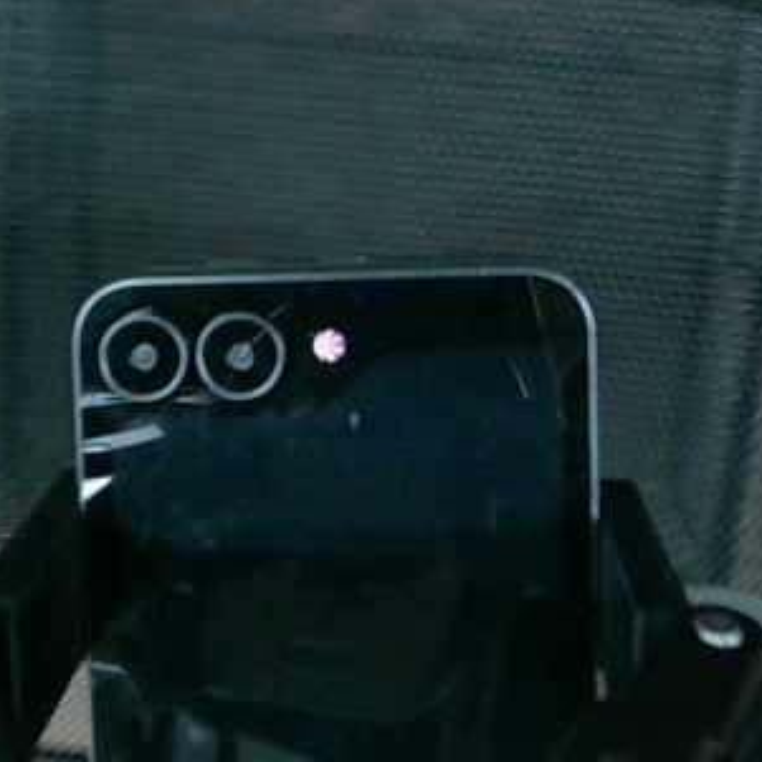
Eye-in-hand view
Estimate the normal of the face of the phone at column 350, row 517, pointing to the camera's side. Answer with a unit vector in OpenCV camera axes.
(-0.04, 0.32, -0.95)
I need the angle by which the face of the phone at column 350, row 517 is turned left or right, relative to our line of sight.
Left by 4°
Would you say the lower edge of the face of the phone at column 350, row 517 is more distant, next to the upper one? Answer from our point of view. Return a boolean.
True
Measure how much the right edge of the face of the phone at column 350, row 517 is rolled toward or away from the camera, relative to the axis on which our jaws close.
0°
